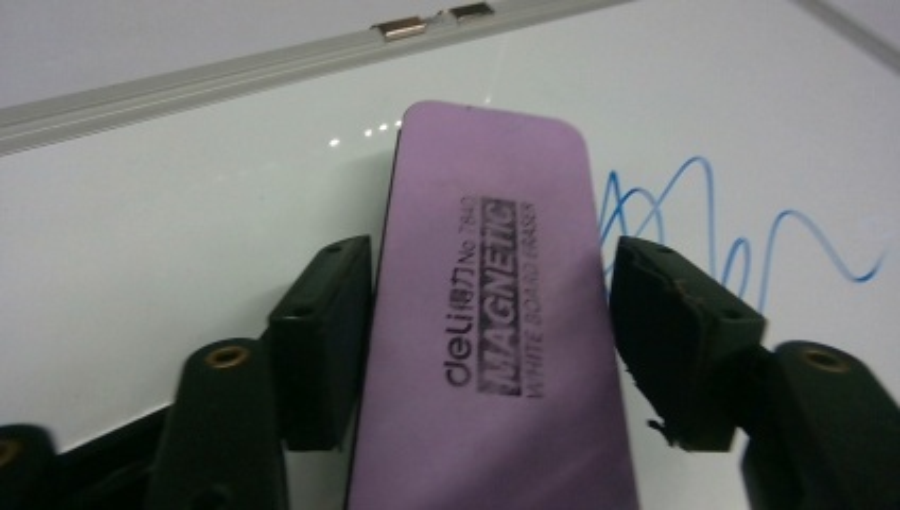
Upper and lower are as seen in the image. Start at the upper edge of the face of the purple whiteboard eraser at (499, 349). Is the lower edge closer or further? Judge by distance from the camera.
closer

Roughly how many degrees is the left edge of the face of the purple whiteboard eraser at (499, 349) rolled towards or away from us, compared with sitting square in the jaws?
towards by 6°

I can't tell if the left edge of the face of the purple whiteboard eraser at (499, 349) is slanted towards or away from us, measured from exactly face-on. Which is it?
towards

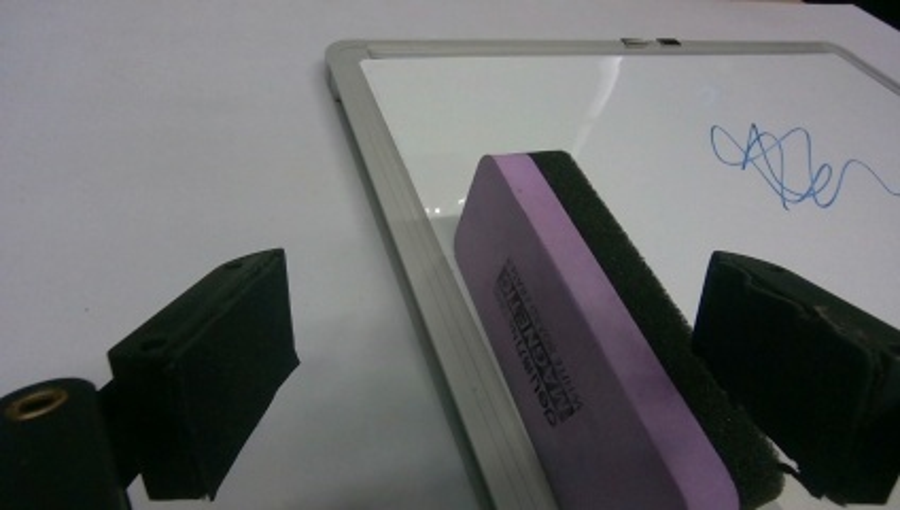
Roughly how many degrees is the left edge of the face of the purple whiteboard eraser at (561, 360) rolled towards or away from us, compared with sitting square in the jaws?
away by 65°

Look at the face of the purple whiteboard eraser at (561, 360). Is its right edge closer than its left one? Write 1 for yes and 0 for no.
1

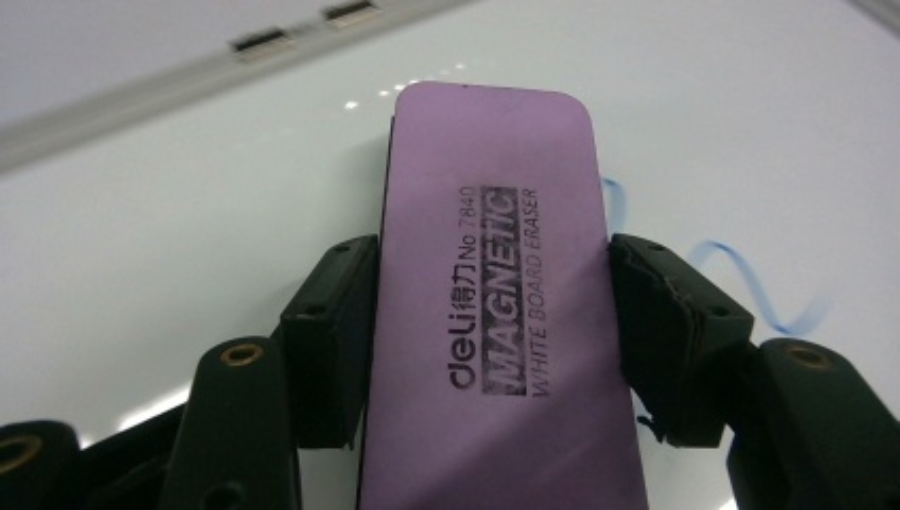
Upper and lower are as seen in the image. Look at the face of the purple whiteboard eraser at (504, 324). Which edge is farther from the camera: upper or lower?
upper

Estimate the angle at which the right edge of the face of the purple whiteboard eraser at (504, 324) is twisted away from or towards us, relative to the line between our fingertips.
away by 5°

